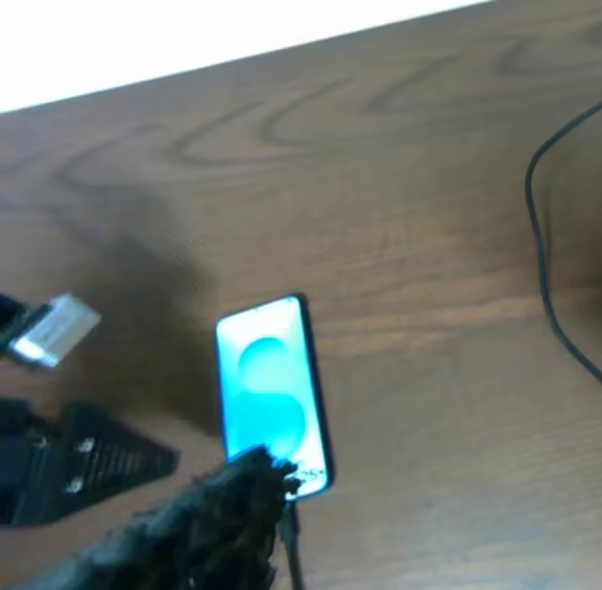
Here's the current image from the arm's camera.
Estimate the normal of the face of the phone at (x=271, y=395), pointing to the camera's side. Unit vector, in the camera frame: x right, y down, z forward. x=-0.44, y=-0.35, z=-0.83
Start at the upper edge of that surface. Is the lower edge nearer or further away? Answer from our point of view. nearer
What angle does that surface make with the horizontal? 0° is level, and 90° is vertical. 2 deg
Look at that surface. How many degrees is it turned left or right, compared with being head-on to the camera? left by 30 deg
